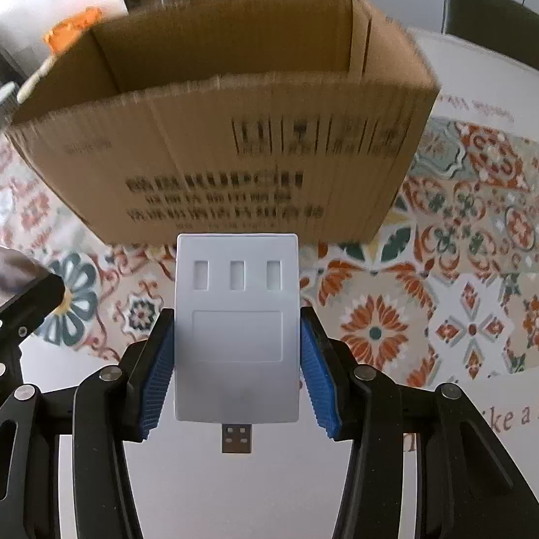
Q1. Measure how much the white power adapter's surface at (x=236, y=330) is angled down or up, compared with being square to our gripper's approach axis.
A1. 29 degrees up

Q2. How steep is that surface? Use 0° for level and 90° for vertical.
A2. 15 degrees

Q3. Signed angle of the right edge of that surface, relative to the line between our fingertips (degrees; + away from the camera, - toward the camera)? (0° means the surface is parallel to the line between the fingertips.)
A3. -2

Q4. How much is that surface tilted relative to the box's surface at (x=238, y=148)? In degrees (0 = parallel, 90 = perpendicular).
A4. 78 degrees

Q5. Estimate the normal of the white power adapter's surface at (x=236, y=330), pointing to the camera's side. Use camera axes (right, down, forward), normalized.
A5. (0.08, -0.14, -0.99)

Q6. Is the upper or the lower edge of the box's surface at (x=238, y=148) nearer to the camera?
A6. upper

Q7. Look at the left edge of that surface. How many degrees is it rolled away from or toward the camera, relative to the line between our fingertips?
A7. 3 degrees away

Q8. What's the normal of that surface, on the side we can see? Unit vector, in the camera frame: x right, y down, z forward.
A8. (-0.02, 0.93, -0.36)

